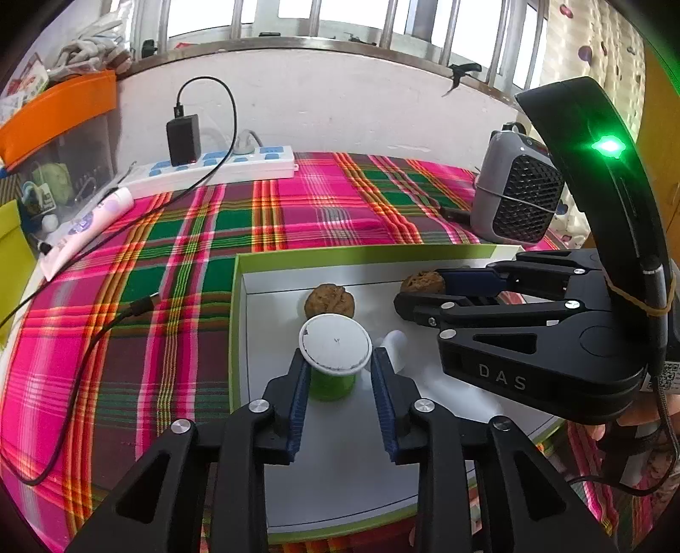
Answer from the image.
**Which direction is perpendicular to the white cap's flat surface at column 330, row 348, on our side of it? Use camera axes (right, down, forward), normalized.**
[0.12, -0.81, -0.57]

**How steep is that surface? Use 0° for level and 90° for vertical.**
8°.

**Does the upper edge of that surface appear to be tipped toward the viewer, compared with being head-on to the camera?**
No.

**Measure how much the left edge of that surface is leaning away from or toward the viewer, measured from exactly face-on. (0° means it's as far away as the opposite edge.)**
Toward by 7°.

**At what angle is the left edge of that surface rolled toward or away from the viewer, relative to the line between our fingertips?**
Toward by 6°.

